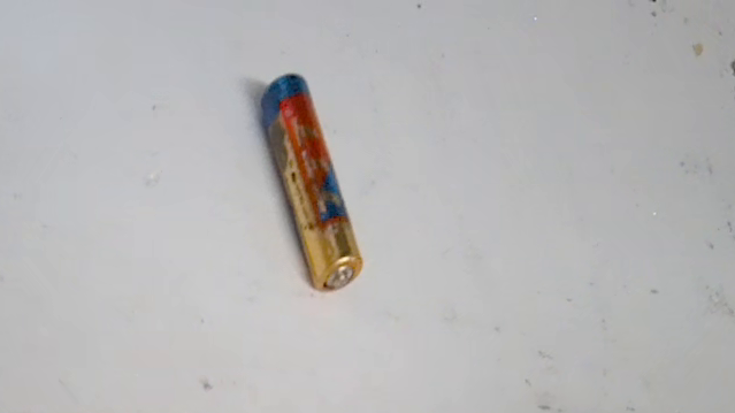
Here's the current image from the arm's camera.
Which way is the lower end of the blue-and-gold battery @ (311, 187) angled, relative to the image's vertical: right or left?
Right.

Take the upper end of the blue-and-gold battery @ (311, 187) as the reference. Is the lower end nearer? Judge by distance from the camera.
Yes.

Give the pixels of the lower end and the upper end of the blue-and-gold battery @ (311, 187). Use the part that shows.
(341, 287) and (277, 79)

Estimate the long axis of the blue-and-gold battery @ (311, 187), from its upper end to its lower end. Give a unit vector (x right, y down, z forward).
[0.35, 0.80, -0.49]

